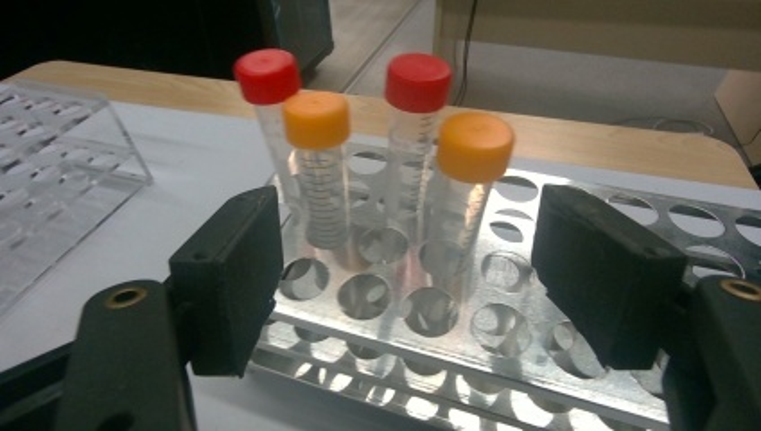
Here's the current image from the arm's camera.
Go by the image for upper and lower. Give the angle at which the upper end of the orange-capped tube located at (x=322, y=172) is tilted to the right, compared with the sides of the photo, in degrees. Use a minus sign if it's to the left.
-6

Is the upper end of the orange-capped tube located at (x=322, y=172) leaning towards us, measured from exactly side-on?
Yes.

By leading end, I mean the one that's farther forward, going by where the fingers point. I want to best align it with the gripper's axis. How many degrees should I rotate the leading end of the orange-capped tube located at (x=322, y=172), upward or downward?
Turn it 62 degrees up.

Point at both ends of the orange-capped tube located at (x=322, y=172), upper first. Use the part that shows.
(x=313, y=93) and (x=330, y=249)

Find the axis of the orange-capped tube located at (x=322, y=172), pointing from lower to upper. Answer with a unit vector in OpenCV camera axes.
x=0.02, y=-0.71, z=-0.71

